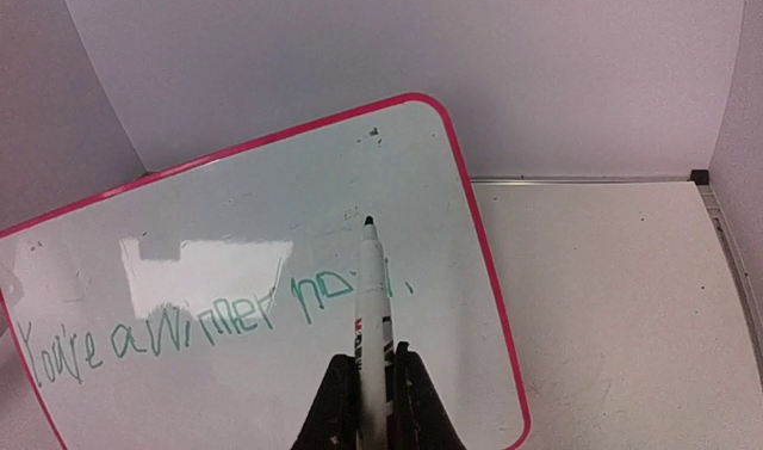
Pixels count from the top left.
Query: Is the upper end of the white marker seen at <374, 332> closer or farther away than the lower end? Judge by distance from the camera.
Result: farther away
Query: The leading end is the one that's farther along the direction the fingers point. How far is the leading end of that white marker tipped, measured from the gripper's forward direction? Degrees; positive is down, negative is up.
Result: 0
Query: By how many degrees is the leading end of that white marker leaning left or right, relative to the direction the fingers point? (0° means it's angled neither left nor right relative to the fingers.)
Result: 0°
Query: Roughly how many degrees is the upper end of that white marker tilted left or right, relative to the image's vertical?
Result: 1° left
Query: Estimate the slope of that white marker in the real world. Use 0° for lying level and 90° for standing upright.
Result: 10°
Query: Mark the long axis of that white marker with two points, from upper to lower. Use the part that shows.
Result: <372, 216> and <376, 449>
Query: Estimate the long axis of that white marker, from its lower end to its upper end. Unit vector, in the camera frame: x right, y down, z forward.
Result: [-0.03, -0.57, 0.82]
